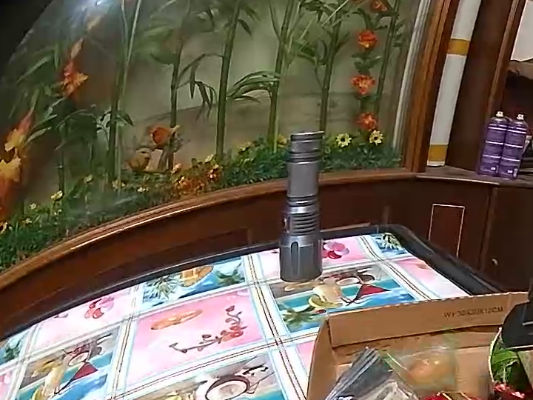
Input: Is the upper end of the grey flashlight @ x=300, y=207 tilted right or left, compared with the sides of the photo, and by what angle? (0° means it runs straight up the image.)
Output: 3° right
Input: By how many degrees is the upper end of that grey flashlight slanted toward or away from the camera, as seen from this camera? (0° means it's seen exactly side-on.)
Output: 6° toward
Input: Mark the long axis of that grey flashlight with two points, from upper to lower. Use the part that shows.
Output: x=307, y=132 and x=299, y=282
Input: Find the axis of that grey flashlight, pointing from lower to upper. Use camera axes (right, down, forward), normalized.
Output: (-0.04, -1.00, -0.07)
